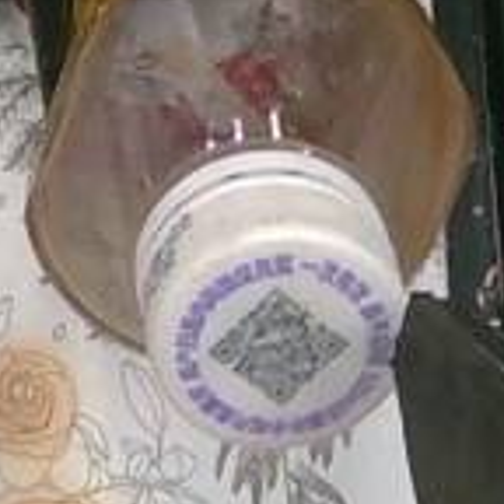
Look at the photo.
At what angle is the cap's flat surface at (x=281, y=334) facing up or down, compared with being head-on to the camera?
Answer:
Down by 34 degrees.
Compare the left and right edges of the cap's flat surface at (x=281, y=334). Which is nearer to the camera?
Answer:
Left.
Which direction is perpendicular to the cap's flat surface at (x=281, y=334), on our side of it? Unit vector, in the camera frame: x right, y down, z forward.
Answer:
[0.11, 0.51, -0.86]
